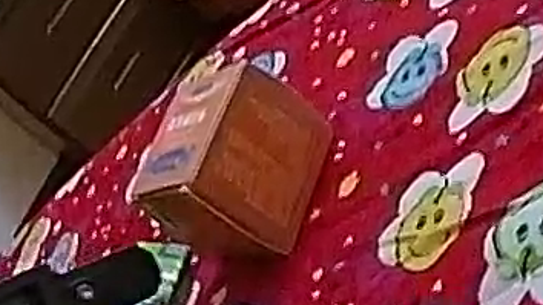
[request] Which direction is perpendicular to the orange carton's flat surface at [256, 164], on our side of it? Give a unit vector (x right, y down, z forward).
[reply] (0.56, -0.13, -0.82)
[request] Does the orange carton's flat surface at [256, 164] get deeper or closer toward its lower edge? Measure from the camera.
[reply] Closer.
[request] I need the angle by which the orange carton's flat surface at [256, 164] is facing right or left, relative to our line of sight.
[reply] Right by 34 degrees.
